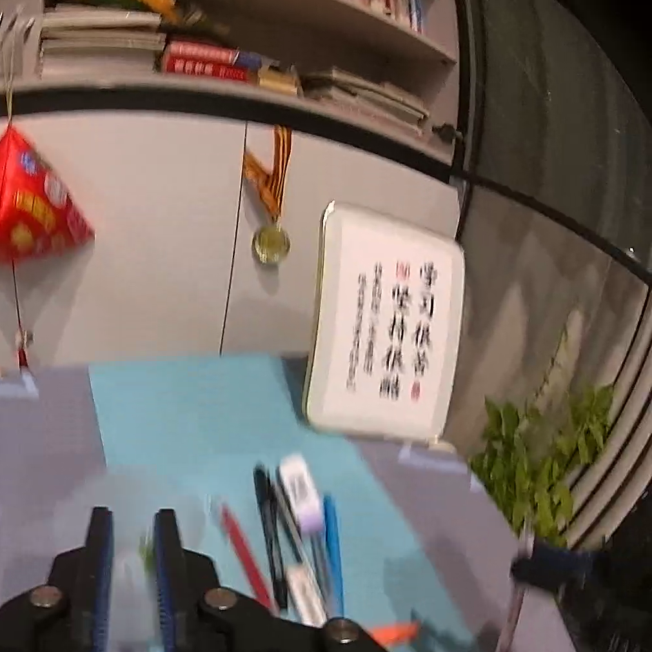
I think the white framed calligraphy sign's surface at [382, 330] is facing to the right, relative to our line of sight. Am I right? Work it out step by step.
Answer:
Normal (right, down, forward): x=0.34, y=0.01, z=-0.94
Result: Yep
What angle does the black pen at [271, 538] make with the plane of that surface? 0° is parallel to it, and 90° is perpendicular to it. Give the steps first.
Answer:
Ends: lower [281, 611]; upper [259, 464]
Axis, upper to lower (right, down, forward): x=0.31, y=0.47, z=-0.83
Other normal: x=0.34, y=0.01, z=-0.94
Result: 63 degrees
